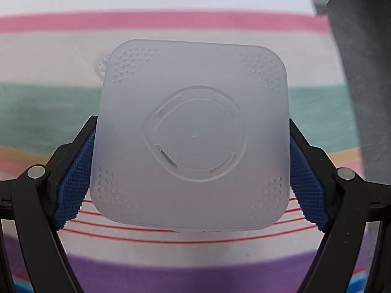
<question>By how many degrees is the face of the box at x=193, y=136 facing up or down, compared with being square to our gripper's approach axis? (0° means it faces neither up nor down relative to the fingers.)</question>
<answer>Up by 37 degrees.</answer>
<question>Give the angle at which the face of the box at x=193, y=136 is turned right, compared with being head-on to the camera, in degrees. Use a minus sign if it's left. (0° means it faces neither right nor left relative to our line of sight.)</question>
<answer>7</answer>
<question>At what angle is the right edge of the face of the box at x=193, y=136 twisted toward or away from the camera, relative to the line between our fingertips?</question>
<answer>Away from the camera by 5 degrees.</answer>
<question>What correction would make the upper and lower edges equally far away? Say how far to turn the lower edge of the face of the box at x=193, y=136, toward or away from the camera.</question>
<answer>Turn it away from the camera by 3 degrees.</answer>
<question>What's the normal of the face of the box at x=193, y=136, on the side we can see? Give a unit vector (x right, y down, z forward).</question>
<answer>[0.12, -0.02, -0.99]</answer>
